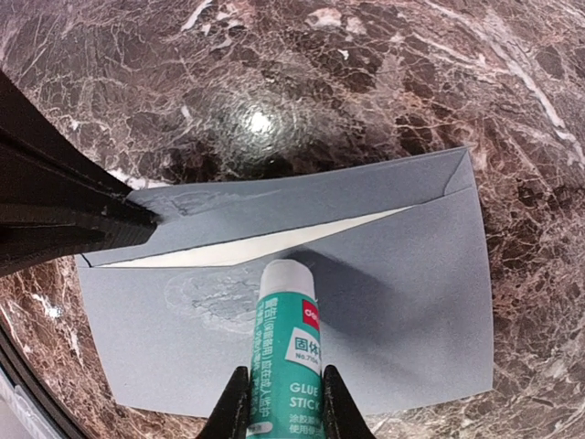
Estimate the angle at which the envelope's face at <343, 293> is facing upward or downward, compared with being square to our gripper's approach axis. 23° upward
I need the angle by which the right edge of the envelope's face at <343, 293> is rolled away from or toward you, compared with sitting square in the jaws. 15° toward me
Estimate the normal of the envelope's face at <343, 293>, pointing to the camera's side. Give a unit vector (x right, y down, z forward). [-0.24, 0.03, -0.97]
